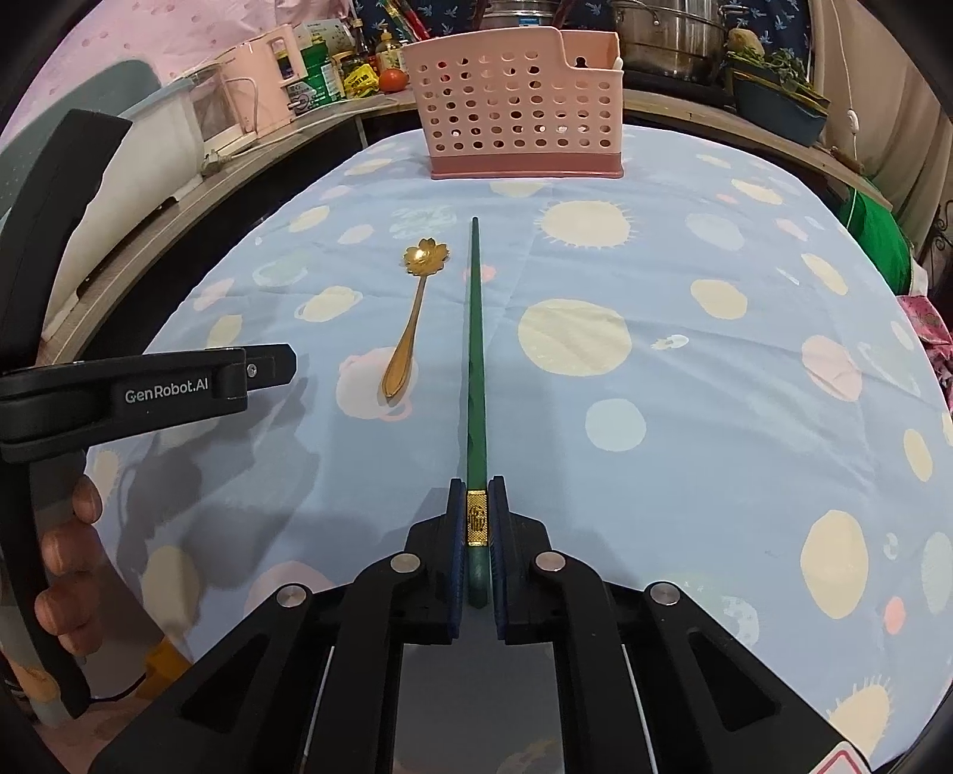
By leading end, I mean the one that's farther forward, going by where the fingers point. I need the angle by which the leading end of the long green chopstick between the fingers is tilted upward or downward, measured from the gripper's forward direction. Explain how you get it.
Ends: upper (475, 217); lower (478, 607)
Axis, lower to upper (right, down, forward): x=-0.01, y=-0.76, z=0.65
Fingers: x=0.01, y=-0.22, z=0.98
Result: 37 degrees up
